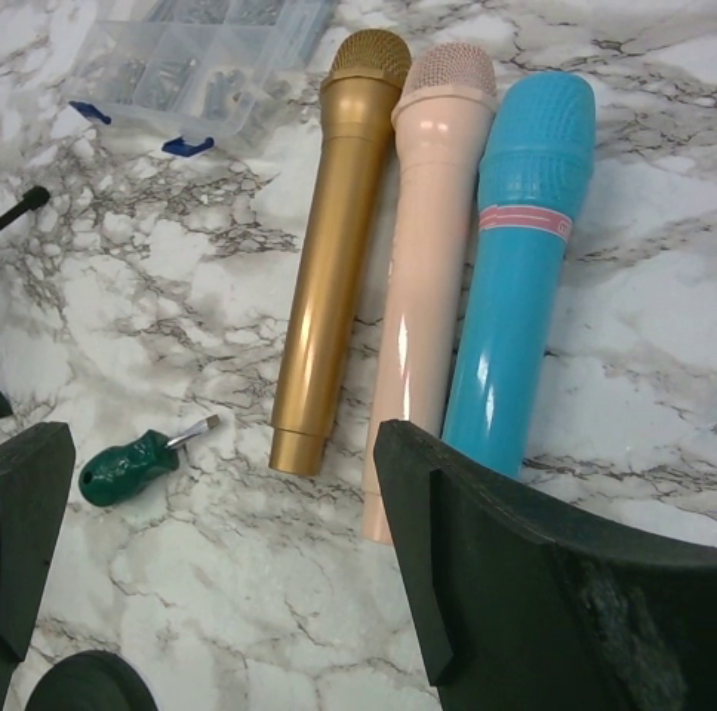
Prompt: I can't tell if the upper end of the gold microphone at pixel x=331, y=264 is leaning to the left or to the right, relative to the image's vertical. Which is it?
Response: To the right.

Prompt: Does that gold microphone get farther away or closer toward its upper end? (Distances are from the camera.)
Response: Farther away.

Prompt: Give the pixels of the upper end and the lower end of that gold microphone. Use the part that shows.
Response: x=377, y=29 and x=290, y=473

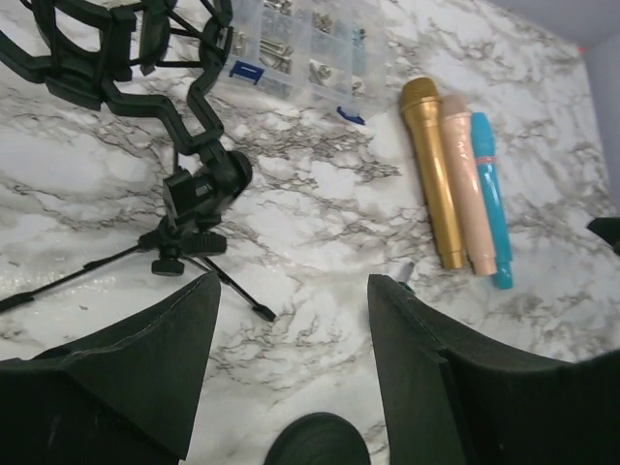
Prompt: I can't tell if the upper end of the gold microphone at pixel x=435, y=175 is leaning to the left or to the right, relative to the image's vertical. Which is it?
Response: To the left.

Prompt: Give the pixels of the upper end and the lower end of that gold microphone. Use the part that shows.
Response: x=414, y=79 and x=455, y=268

